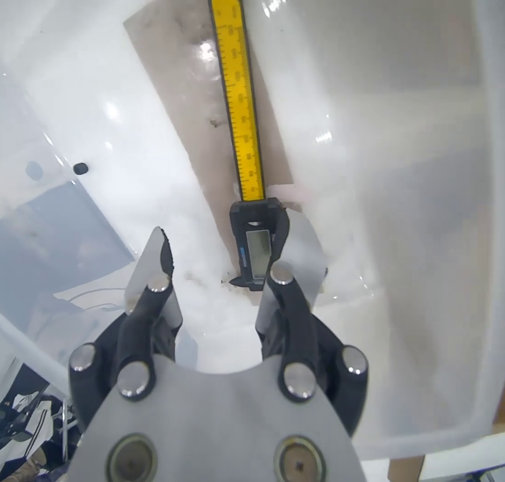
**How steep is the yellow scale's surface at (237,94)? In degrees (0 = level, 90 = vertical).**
5°

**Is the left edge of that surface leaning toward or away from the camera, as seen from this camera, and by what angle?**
0°

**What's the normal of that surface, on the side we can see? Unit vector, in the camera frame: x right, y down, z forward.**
x=0.06, y=0.52, z=-0.85

